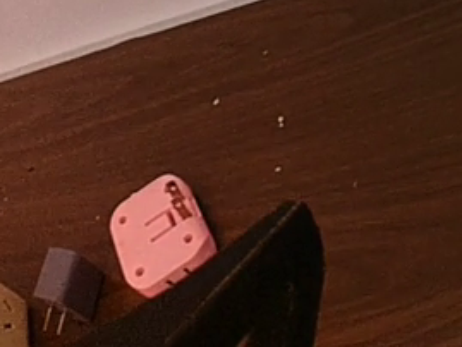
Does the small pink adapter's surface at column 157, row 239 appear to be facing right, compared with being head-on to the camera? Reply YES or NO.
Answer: NO
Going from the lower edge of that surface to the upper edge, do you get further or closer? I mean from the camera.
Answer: further
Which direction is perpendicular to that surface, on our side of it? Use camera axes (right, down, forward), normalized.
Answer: x=-0.48, y=-0.53, z=-0.70
